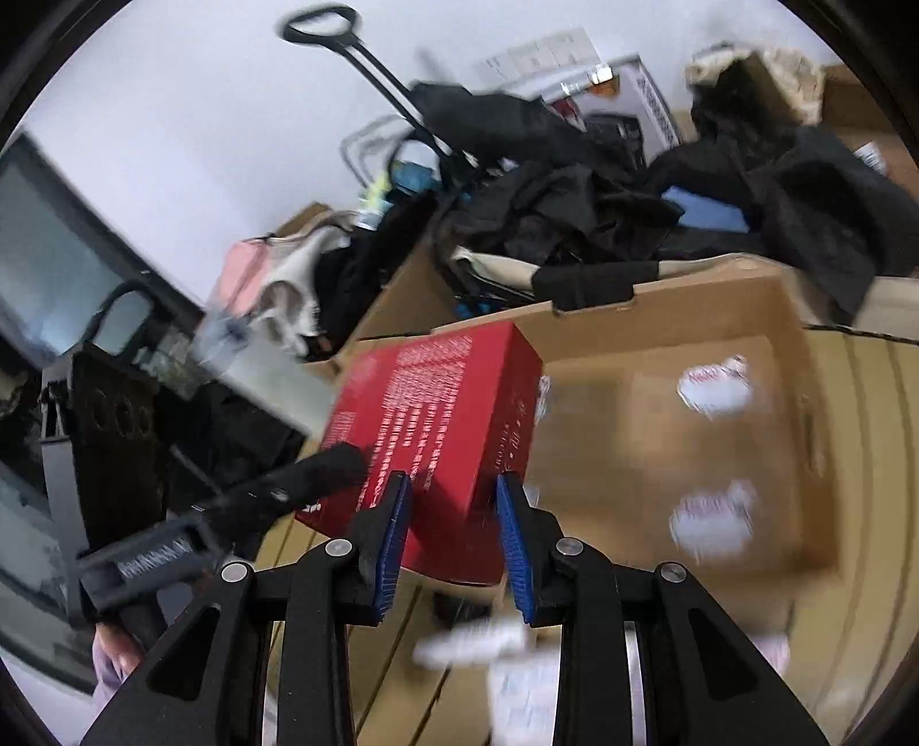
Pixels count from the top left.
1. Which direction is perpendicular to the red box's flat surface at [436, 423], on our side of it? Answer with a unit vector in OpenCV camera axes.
(-0.51, -0.49, -0.71)
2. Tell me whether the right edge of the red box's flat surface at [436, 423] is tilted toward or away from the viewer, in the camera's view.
toward the viewer
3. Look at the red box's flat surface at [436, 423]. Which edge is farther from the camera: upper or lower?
the upper edge
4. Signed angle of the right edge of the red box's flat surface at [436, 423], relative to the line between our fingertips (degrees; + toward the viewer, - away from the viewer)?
31
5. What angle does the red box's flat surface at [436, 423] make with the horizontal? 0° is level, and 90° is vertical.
5°
